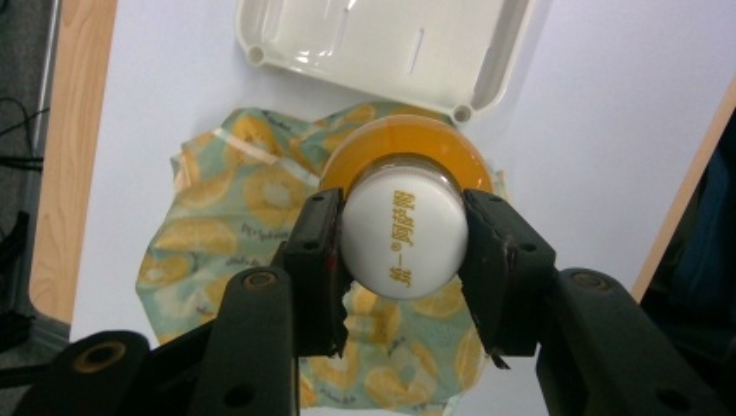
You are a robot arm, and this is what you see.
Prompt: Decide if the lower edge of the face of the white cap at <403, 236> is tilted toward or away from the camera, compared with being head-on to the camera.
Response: away

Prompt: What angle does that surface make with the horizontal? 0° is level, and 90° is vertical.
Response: 4°

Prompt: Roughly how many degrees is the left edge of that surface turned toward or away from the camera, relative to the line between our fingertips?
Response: away by 5°

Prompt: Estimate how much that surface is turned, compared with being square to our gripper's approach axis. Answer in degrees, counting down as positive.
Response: -5

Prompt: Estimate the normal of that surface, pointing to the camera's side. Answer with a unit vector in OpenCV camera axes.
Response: [-0.08, 0.21, -0.97]

